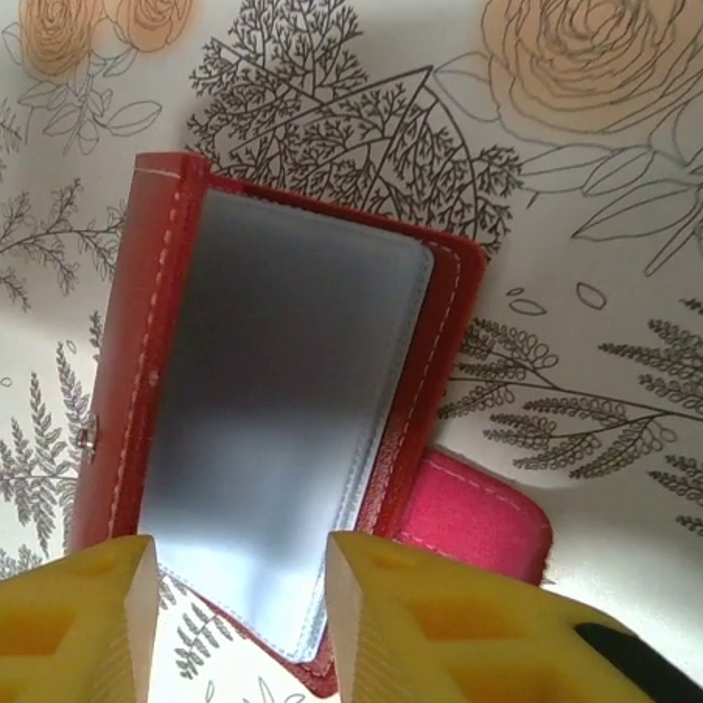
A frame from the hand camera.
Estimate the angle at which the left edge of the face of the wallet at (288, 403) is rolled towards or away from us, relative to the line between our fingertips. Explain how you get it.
Normal (right, down, forward): x=-0.15, y=0.22, z=-0.96
Line between the fingertips: x=0.98, y=-0.02, z=0.19
Result: 19° away

